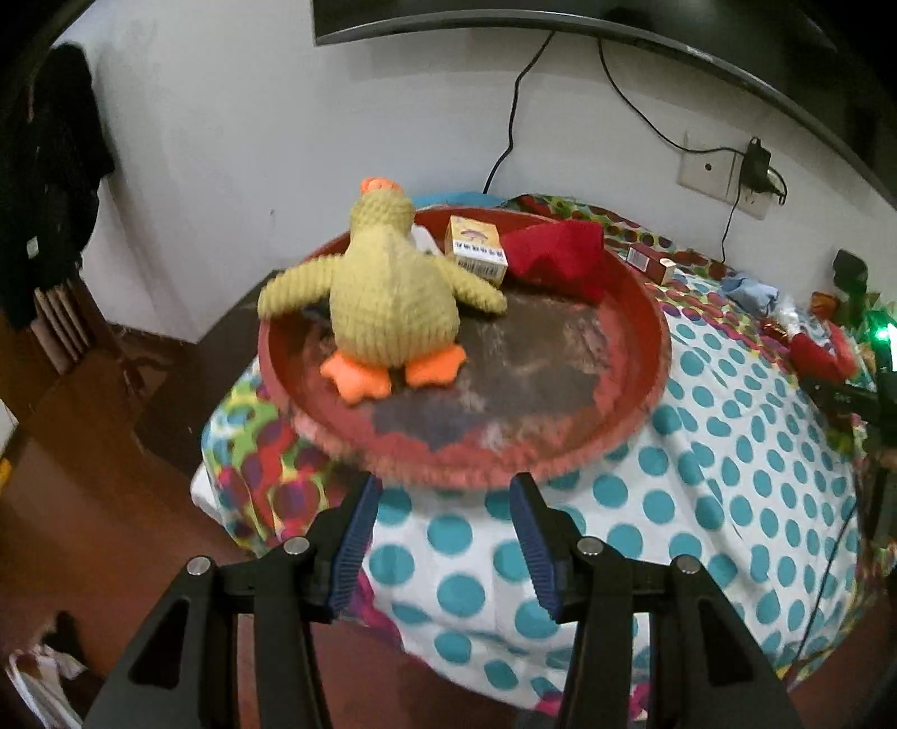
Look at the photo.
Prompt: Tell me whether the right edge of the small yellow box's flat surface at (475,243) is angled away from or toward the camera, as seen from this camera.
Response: Away from the camera

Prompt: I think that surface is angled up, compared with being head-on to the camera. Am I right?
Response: Yep

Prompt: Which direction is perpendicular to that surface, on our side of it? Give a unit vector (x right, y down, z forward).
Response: [0.22, -0.66, -0.72]

